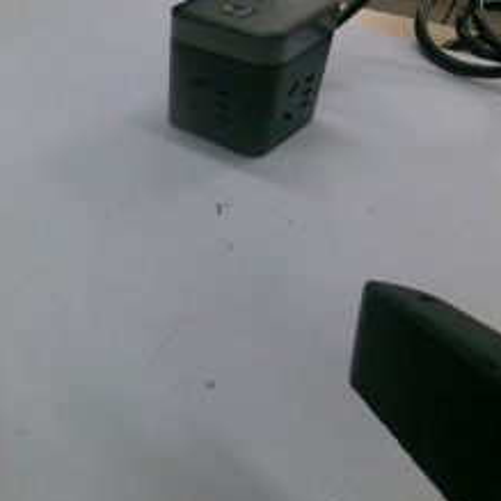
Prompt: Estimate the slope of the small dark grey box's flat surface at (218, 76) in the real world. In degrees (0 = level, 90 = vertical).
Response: 89 degrees.

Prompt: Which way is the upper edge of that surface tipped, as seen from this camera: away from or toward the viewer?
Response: Toward.

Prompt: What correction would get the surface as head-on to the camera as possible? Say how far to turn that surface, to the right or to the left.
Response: Turn it right by 36 degrees.

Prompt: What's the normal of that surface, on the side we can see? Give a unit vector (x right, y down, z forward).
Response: [-0.53, 0.51, -0.68]

